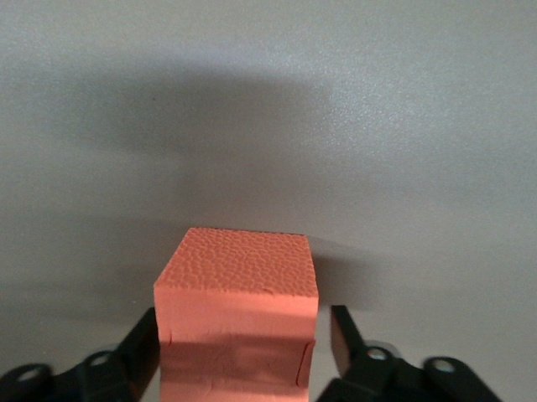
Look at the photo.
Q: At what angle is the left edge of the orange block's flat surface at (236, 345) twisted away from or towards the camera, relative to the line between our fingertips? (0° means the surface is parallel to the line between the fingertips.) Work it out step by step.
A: Normal (right, down, forward): x=-0.03, y=0.26, z=-0.96
Line between the fingertips: x=1.00, y=-0.01, z=0.00
Result: 2° away
